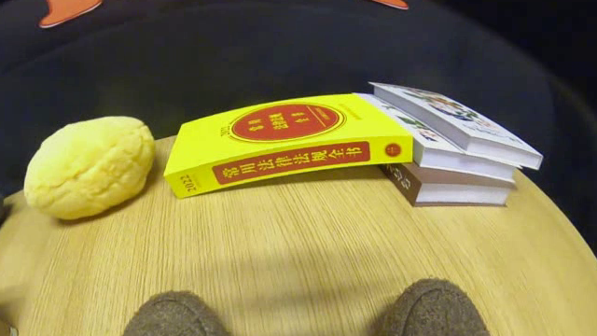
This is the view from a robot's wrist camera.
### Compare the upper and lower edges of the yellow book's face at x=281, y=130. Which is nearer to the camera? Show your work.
Normal (right, down, forward): x=-0.12, y=-0.83, z=-0.54
Result: The lower edge.

